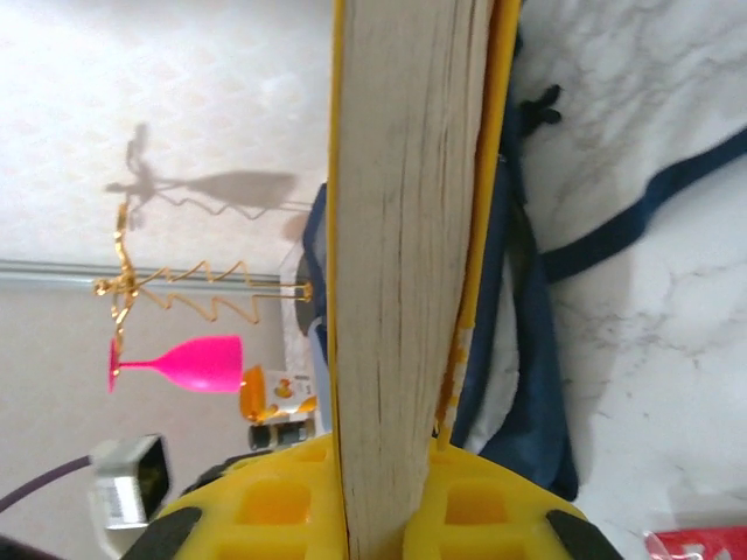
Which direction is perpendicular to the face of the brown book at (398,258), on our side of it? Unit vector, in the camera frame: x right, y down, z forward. (0.30, 0.23, -0.93)
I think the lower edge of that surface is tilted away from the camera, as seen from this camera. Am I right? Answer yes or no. yes
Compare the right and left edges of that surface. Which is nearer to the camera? the left edge
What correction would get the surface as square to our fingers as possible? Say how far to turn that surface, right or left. turn it 18° left
